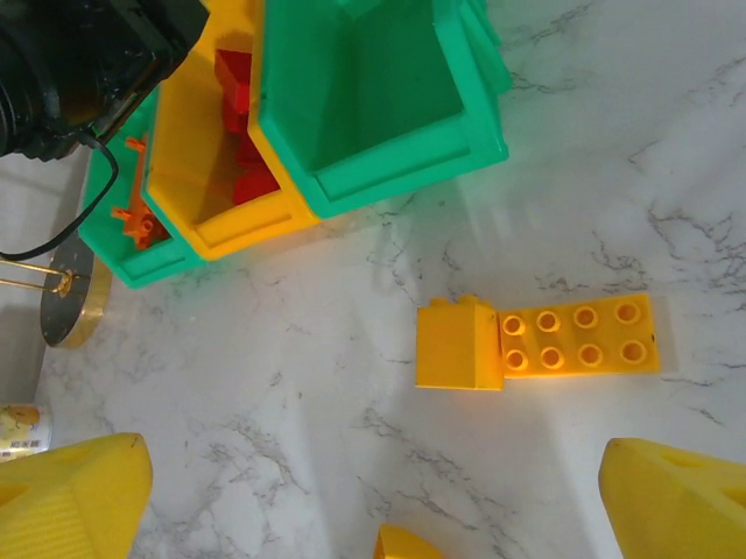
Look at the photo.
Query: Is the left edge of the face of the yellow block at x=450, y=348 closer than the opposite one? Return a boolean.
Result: false
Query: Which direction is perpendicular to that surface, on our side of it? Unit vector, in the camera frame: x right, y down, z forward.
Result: x=-0.60, y=-0.22, z=-0.77
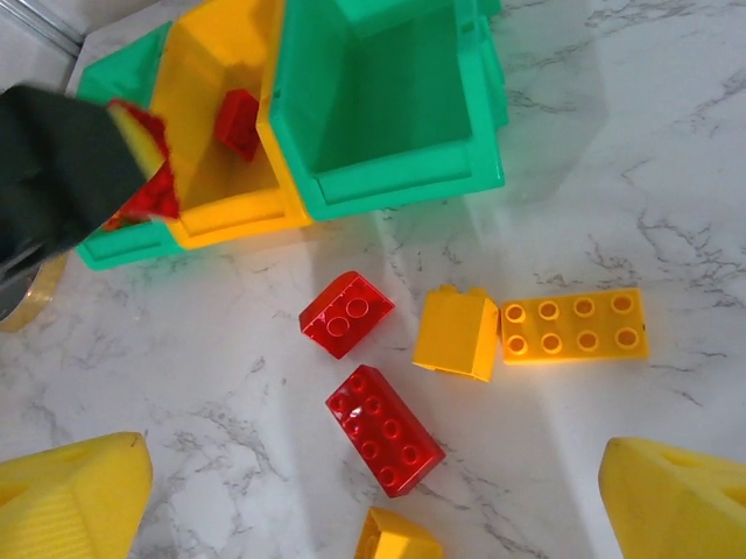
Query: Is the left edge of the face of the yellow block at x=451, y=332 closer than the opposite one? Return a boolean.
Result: false
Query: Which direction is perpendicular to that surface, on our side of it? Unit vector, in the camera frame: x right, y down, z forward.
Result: x=-0.48, y=-0.31, z=-0.82
